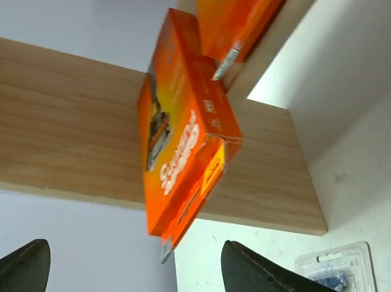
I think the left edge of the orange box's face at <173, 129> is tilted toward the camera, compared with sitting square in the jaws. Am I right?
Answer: No.
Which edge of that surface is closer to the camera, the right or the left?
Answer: Right.
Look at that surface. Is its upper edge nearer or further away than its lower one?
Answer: Further away.
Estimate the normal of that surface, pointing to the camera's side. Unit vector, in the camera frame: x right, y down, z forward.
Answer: x=-0.90, y=-0.19, z=-0.38
